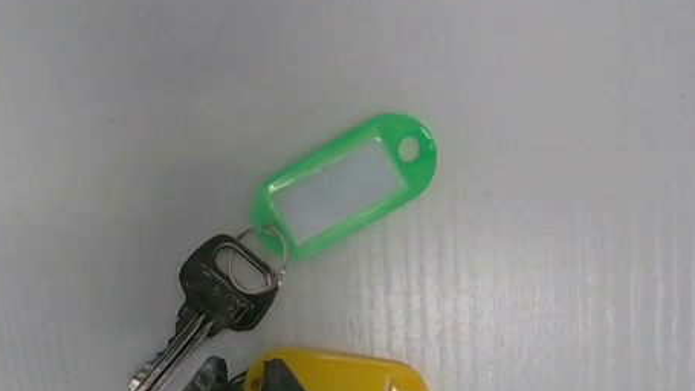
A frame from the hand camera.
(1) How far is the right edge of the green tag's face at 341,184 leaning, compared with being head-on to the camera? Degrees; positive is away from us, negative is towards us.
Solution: 6
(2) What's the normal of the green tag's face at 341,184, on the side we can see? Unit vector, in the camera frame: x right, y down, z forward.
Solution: (0.11, 0.00, -0.99)
